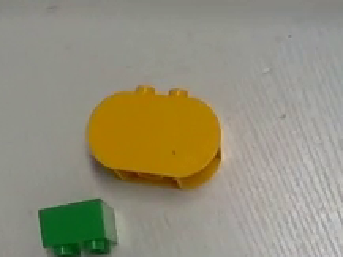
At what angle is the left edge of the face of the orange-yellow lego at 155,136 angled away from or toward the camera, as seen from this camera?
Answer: Away from the camera by 8°
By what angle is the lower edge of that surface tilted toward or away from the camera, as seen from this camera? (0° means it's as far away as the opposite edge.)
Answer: Toward the camera by 16°
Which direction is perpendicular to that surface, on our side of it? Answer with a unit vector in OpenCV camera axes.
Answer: (-0.11, -0.29, -0.95)
